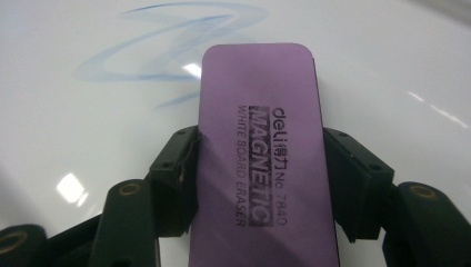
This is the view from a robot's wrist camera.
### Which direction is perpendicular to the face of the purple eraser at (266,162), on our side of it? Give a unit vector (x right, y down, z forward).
[-0.05, -0.33, -0.94]

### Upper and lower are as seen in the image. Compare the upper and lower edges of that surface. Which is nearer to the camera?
the lower edge

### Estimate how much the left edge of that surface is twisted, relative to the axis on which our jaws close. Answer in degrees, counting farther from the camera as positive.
3

